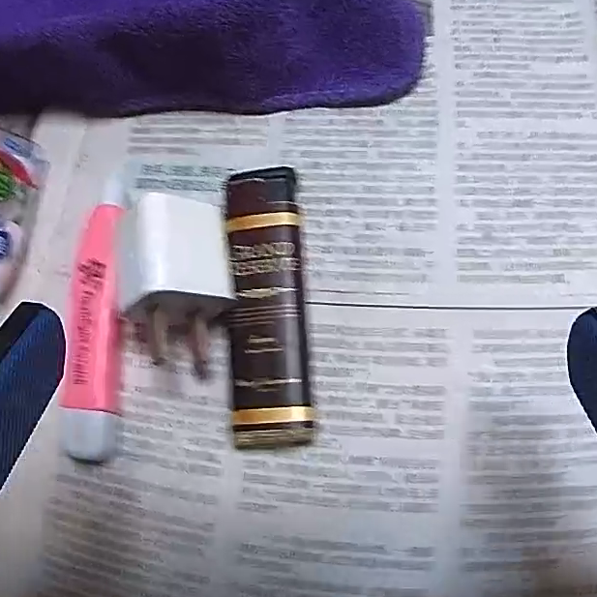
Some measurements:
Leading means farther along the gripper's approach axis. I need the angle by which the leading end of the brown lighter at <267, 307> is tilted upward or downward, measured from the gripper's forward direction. 42° upward.
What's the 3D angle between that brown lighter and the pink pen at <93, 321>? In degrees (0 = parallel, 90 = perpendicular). 3°.
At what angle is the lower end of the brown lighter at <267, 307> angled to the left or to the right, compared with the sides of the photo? 1° to the right.
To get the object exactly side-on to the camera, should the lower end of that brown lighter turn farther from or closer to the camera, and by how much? Turn it 18° farther from the camera.
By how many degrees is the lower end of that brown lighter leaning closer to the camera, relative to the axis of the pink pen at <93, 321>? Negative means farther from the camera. 0
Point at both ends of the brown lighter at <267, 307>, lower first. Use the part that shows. <271, 446> and <264, 168>
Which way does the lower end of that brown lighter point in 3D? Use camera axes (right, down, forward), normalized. [0.04, 0.95, -0.30]
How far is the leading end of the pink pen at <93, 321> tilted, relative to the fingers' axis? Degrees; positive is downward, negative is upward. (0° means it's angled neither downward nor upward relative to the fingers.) -42
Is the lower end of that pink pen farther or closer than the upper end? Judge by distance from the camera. Closer.
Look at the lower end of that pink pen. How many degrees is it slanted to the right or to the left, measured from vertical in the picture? 2° to the left.
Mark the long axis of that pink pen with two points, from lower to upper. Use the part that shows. <93, 462> and <102, 179>
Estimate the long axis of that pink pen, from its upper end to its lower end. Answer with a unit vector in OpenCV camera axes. [0.08, 0.95, -0.30]
